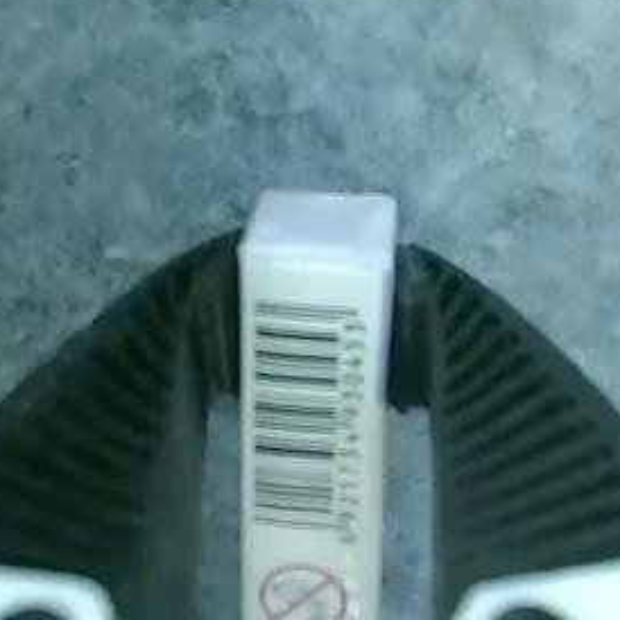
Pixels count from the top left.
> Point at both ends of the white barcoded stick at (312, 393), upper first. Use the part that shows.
(315, 194) and (308, 619)
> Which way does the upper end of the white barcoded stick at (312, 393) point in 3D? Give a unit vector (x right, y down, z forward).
x=0.01, y=-0.90, z=-0.44
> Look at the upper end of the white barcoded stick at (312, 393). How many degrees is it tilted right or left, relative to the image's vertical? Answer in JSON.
{"direction": "right", "degrees": 1}
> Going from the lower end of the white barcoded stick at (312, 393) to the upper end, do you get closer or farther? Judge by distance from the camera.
Closer.
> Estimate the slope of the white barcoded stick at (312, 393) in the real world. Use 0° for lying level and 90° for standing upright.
8°.
